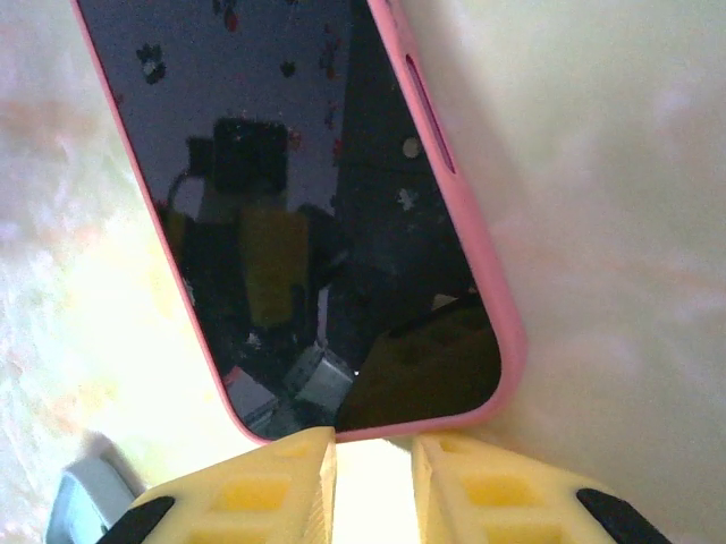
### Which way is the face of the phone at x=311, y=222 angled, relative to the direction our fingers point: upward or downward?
Upward.

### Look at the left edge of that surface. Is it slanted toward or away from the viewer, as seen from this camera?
Away from the viewer.

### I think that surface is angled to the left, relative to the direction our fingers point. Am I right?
Yes.

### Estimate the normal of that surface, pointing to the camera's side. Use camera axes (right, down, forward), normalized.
[-0.49, 0.19, -0.85]

